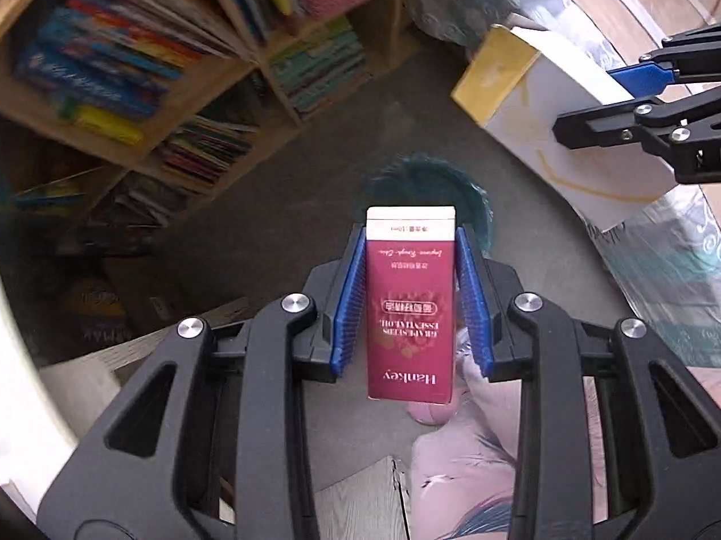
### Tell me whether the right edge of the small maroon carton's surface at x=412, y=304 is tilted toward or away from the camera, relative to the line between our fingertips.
Toward the camera.

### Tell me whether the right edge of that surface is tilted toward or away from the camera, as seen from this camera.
Toward the camera.

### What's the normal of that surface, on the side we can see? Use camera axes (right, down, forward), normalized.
[-0.31, 0.04, -0.95]

